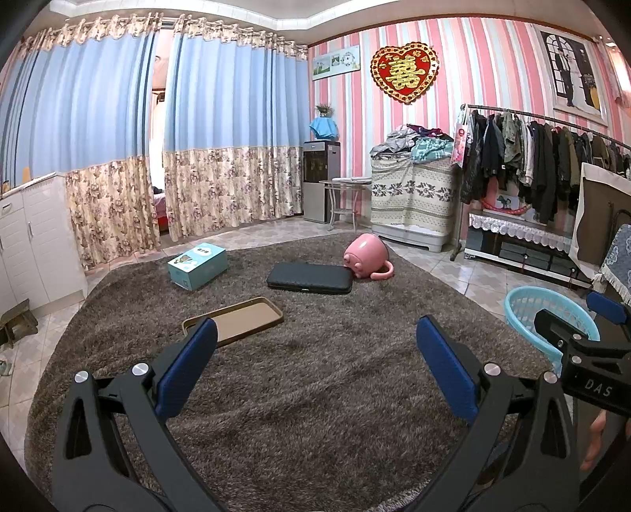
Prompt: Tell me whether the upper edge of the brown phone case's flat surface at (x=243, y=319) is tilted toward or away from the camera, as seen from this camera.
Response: away

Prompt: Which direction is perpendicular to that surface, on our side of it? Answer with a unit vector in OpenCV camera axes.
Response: [-0.01, -0.93, -0.36]

